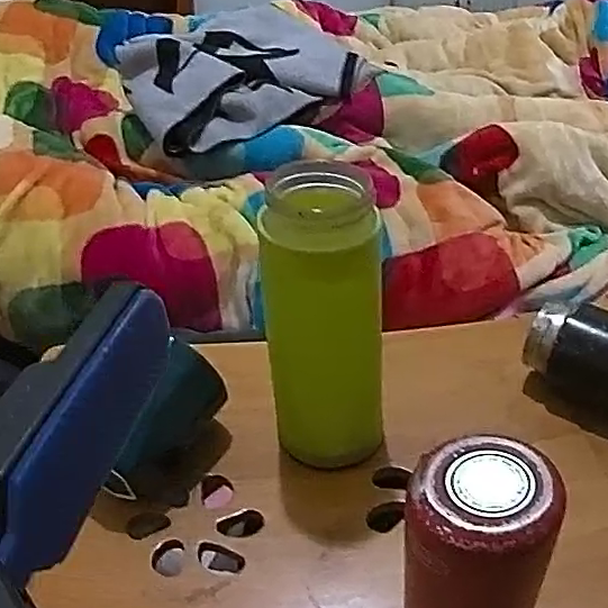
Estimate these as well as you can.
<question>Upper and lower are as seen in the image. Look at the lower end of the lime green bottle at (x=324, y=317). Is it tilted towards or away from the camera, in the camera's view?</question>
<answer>away</answer>
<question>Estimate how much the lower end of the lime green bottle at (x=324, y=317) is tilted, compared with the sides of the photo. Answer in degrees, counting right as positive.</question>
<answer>4</answer>
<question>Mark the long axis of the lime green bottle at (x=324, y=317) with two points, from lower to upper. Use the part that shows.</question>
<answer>(x=336, y=470) and (x=316, y=163)</answer>
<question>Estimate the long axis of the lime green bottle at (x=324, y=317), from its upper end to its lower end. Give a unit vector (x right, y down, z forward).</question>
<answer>x=0.05, y=0.81, z=0.59</answer>
